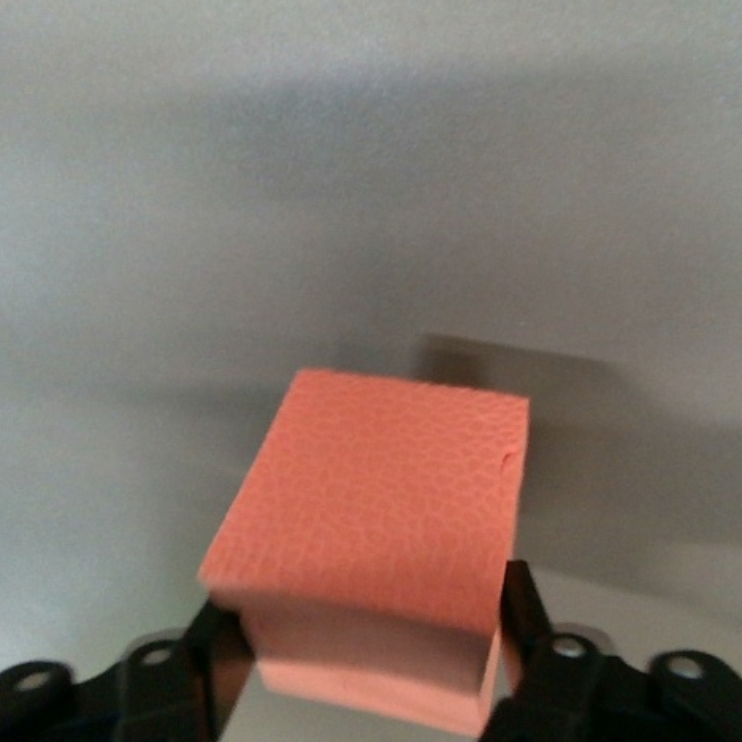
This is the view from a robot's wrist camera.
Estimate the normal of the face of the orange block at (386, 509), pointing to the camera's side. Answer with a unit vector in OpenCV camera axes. (-0.11, -0.63, -0.77)
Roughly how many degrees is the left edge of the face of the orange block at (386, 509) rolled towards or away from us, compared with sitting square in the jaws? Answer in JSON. {"direction": "away", "degrees": 3}
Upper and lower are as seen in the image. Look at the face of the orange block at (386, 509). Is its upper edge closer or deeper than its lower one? Deeper
